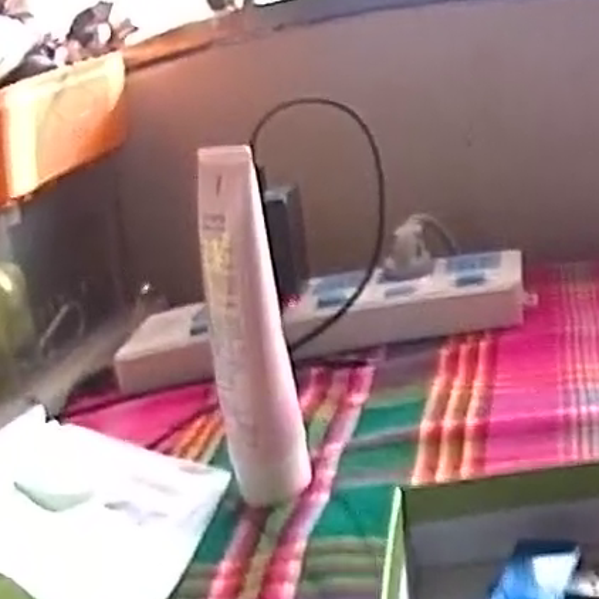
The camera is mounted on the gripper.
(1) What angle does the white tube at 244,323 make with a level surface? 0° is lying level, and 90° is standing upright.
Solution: 87°
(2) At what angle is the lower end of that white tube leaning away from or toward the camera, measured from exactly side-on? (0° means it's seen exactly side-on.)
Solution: away from the camera by 15°
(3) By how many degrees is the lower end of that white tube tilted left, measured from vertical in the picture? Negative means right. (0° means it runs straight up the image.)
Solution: -9
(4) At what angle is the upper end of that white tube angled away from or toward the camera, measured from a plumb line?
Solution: away from the camera by 2°
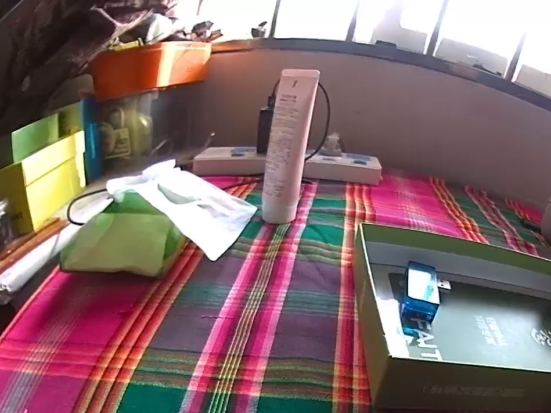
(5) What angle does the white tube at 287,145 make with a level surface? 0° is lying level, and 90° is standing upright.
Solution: 87°
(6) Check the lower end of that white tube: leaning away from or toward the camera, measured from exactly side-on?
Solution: away from the camera
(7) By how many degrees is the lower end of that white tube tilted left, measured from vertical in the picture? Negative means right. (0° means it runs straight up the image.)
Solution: 9
